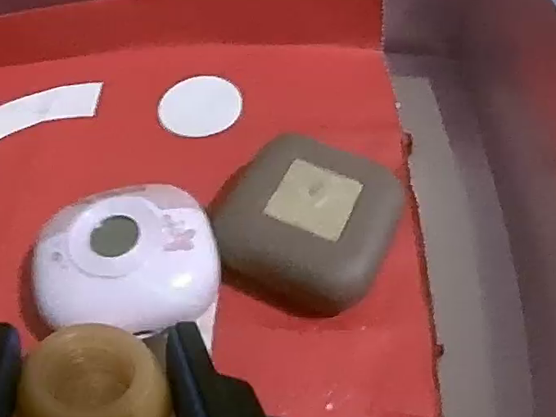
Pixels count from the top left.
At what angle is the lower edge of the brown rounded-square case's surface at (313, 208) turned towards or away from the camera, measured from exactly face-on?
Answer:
36 degrees towards
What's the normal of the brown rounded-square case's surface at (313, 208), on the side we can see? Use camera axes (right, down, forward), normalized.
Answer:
x=0.02, y=-0.58, z=-0.81
